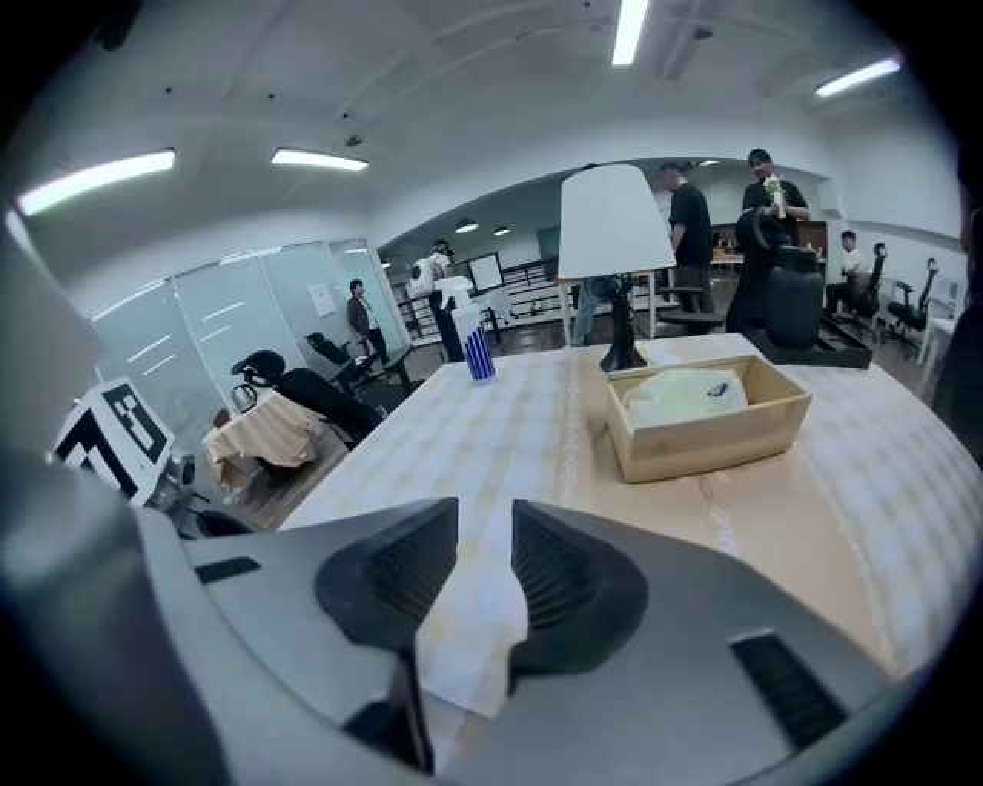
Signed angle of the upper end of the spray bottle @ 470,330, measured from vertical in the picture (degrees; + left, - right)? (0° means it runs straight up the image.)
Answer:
17
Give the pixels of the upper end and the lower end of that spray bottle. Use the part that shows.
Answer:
453,275 and 486,383
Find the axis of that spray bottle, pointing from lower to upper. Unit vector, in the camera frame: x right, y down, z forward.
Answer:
x=-0.28, y=-0.89, z=-0.37
